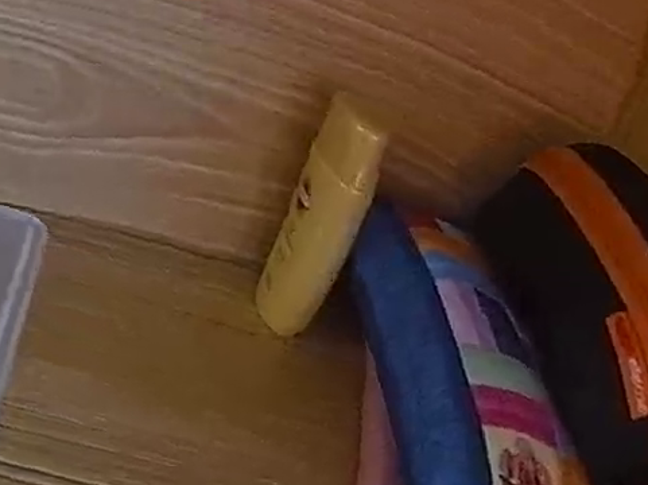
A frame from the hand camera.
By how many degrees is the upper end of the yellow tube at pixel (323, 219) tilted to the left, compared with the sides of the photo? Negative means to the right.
-22
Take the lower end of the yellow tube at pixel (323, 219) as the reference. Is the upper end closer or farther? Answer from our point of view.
closer
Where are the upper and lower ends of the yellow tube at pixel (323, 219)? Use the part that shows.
(366, 104) and (273, 332)
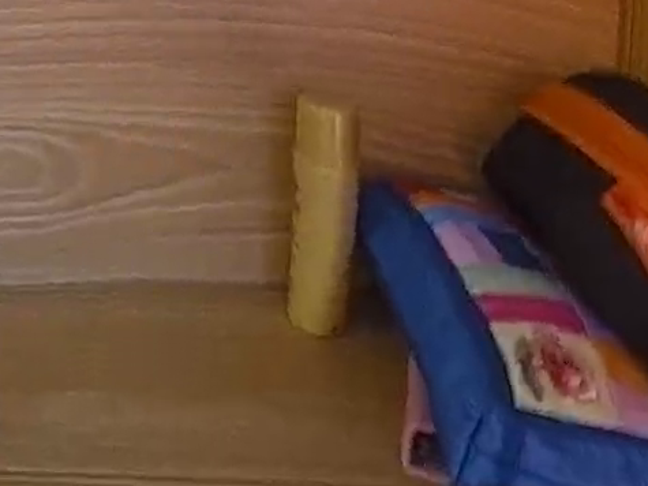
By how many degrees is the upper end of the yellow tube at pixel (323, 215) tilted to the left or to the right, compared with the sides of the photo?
to the right by 3°
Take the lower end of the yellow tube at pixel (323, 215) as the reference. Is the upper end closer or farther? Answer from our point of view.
closer
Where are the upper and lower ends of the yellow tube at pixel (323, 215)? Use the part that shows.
(326, 95) and (314, 336)
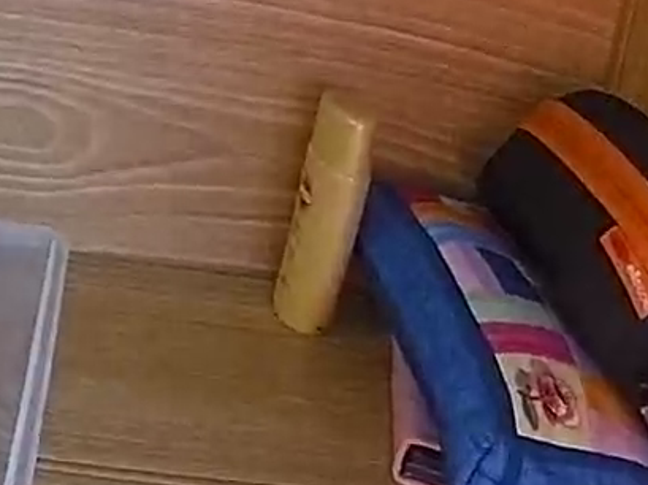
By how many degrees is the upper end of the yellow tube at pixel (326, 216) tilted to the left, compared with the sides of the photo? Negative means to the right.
-13
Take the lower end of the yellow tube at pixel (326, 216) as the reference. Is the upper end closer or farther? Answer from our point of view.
closer
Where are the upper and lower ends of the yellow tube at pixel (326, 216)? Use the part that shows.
(351, 98) and (296, 333)
